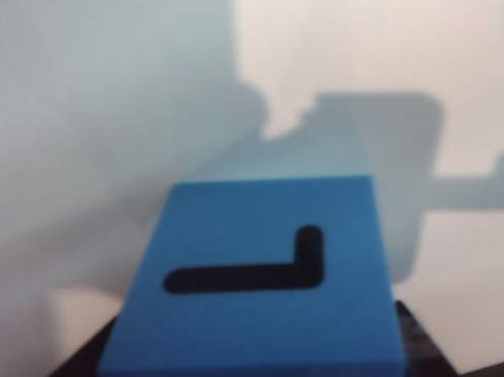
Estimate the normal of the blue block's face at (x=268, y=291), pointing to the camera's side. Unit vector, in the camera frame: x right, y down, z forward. x=-0.09, y=-0.82, z=-0.57
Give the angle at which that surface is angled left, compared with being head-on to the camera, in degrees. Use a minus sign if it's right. 6
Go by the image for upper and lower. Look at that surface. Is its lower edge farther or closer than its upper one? closer
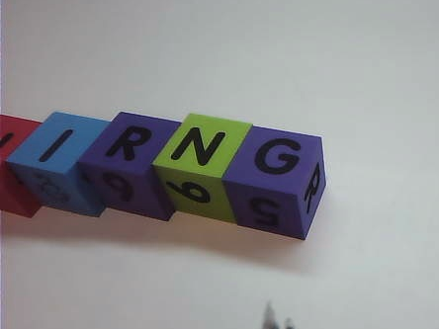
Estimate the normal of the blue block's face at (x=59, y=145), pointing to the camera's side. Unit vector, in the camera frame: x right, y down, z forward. x=-0.23, y=-0.66, z=-0.71
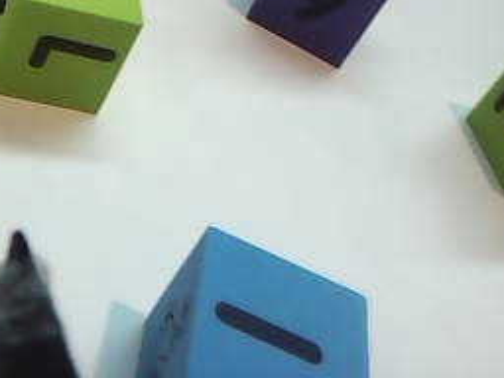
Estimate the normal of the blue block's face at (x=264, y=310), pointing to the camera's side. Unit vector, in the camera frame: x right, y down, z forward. x=0.43, y=-0.62, z=-0.66
